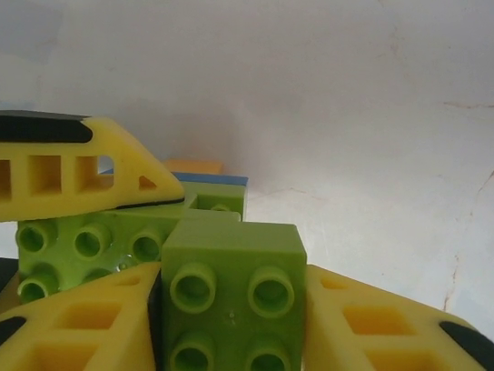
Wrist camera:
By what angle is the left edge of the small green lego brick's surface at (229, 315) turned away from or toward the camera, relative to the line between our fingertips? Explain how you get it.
Normal (right, down, forward): [0.03, 0.22, -0.98]
Line between the fingertips: [1.00, 0.00, 0.05]
Result: Away by 1°
